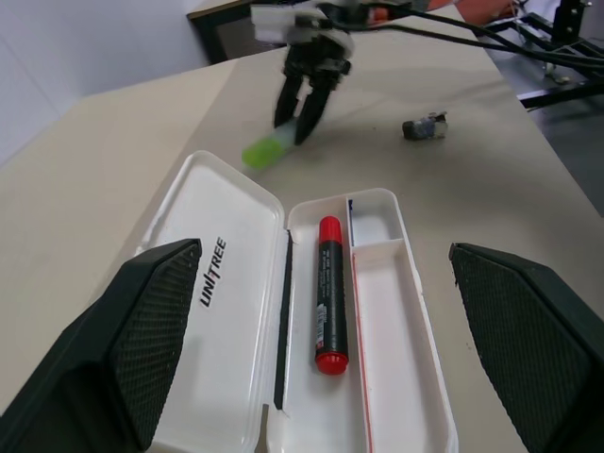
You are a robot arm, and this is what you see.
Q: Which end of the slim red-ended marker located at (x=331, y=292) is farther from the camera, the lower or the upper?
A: Upper
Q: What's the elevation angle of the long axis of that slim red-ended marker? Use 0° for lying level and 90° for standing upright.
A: 1°
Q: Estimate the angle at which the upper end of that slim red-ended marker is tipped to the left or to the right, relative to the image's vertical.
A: 1° left
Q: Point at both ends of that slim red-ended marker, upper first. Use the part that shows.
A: (x=330, y=216) and (x=332, y=374)
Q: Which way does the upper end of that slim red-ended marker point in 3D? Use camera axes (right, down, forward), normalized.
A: [0.05, -0.64, 0.76]
